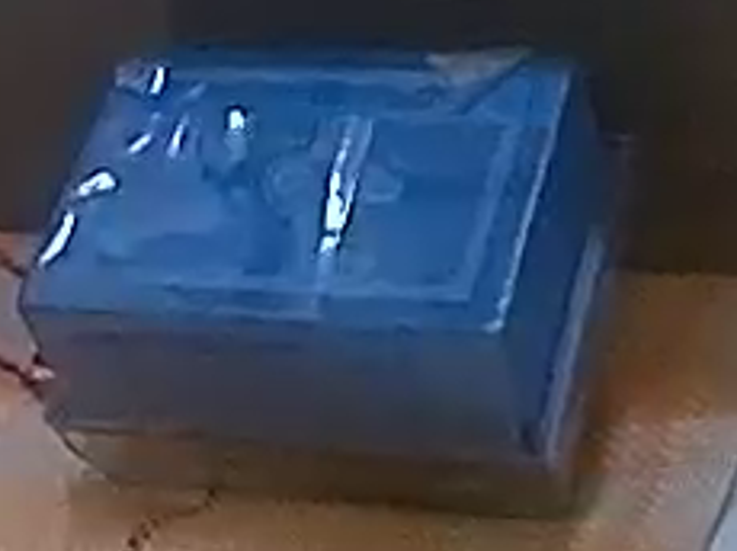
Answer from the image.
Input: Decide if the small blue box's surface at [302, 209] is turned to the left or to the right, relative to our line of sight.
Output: left
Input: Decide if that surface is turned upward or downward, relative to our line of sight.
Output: up
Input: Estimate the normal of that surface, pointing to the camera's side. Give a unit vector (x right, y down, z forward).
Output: (-0.28, -0.59, -0.76)
